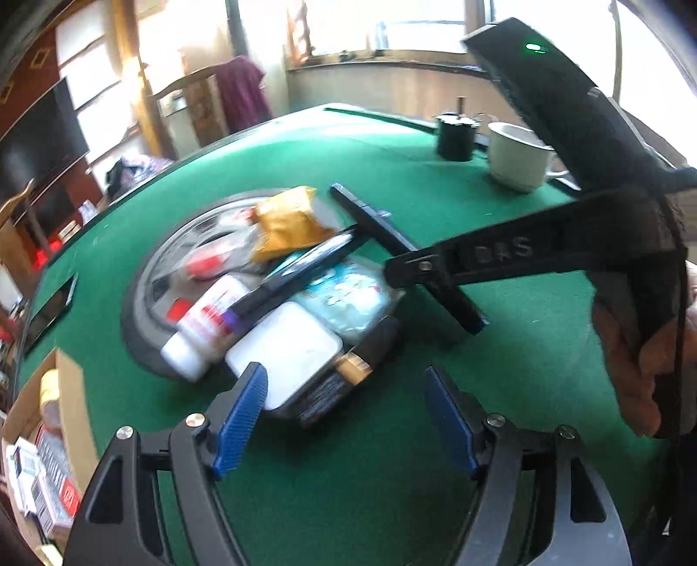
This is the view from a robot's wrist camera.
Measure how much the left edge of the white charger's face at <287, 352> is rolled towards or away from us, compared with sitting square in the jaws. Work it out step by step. Normal (right, down, forward): x=-0.04, y=-0.65, z=-0.76
Line between the fingertips: x=1.00, y=0.01, z=0.02
Result: 4° away.
